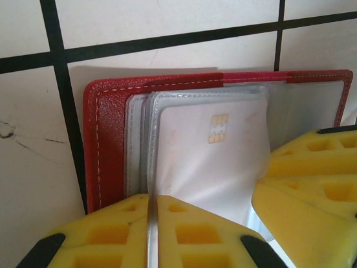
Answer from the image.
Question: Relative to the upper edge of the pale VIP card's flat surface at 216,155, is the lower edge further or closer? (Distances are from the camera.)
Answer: further

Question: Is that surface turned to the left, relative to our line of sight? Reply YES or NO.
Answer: NO

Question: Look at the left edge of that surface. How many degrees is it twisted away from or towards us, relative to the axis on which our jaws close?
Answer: towards us by 27 degrees

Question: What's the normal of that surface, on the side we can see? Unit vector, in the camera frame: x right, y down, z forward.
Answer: (0.54, 0.31, -0.78)

